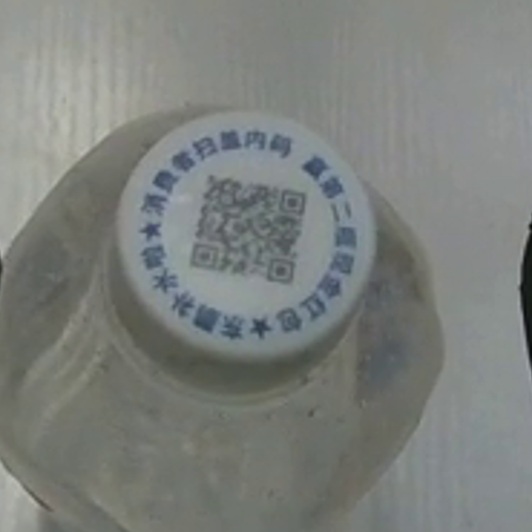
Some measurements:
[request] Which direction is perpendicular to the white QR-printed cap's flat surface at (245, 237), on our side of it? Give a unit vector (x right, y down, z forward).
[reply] (0.13, -0.26, -0.96)
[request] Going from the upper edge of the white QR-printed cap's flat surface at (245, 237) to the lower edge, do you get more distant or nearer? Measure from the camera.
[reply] Nearer
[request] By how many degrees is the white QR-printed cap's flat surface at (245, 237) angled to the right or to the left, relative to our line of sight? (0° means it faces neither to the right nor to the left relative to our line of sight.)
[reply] To the right by 7 deg
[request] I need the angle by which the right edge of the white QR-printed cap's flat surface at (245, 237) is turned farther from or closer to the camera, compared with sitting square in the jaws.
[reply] Farther from the camera by 9 deg
